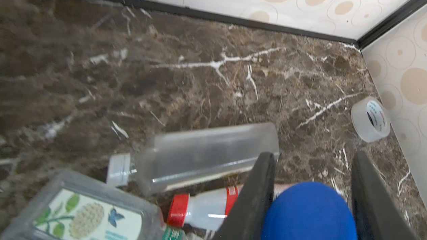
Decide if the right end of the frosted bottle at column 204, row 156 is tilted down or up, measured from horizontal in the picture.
up

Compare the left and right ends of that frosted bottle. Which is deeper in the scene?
the right end

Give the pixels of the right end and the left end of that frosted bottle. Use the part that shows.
column 277, row 135 and column 106, row 182

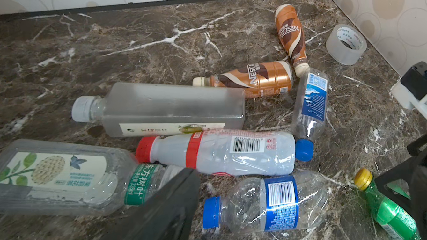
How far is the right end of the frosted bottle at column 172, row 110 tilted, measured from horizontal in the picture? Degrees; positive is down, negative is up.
0

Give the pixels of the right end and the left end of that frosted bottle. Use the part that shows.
column 244, row 109 and column 71, row 110

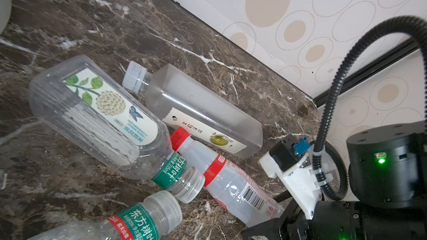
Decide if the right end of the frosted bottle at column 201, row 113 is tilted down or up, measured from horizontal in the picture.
down

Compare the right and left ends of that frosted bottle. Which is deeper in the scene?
the right end

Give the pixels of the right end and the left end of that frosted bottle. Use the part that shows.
column 260, row 147 and column 126, row 69

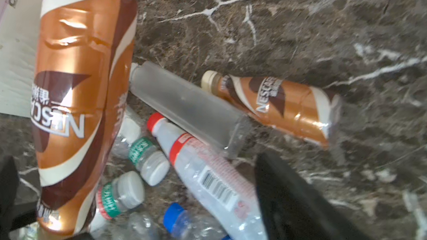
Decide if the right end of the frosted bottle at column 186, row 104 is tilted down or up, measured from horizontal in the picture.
down

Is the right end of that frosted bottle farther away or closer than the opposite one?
closer

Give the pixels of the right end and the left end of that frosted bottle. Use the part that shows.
column 249, row 145 and column 131, row 69

